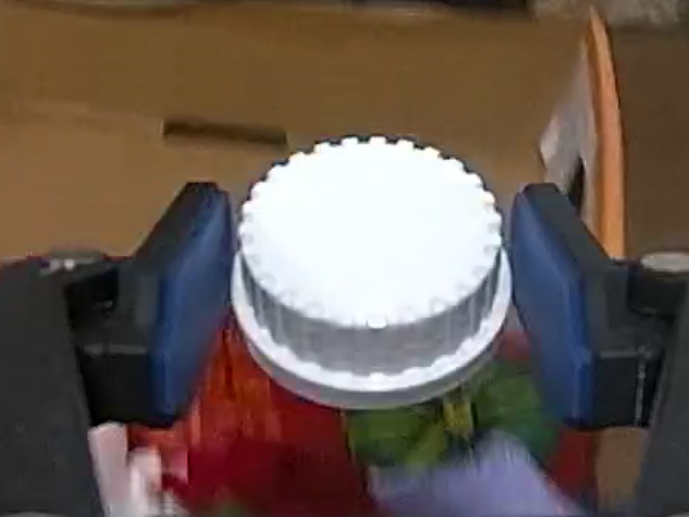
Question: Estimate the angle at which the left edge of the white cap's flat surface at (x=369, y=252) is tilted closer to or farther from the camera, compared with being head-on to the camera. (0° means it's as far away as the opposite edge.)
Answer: 3° farther

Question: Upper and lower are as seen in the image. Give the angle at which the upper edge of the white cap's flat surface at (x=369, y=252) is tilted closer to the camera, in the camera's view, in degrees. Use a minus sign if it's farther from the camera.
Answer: -31

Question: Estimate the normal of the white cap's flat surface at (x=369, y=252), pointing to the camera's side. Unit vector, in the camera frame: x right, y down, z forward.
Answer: [-0.06, -0.51, -0.86]

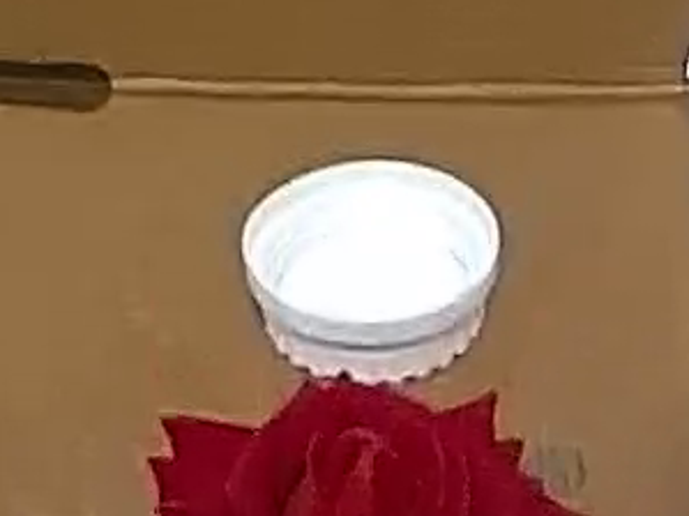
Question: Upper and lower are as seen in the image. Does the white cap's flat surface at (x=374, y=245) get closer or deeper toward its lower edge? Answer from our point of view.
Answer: Closer

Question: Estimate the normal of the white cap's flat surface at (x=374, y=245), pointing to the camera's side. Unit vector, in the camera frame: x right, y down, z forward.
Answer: [-0.06, -0.71, -0.70]

